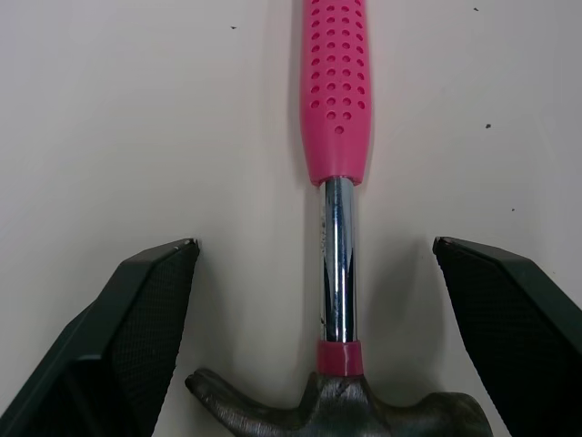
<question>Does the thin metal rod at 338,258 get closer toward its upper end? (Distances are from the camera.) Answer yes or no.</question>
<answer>no</answer>
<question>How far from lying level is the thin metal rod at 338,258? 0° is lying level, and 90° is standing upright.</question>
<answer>3°</answer>
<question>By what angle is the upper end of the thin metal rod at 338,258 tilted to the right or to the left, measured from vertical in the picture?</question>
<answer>0°</answer>
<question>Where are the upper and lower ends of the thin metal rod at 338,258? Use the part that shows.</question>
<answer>337,177 and 339,341</answer>
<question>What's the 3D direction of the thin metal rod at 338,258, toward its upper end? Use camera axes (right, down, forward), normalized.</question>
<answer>[0.03, -0.95, 0.32]</answer>
